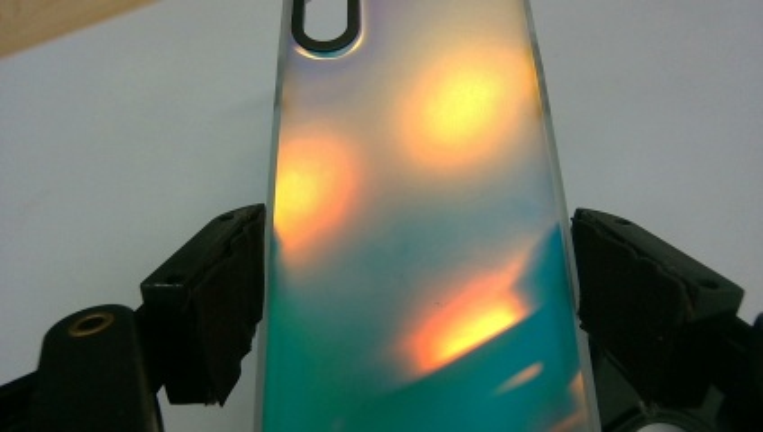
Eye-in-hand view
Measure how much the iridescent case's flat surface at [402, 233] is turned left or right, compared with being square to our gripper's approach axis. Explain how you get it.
Normal (right, down, forward): [0.02, -0.25, -0.97]
Fingers: [0.00, -0.30, 0.95]
Result: right by 2°
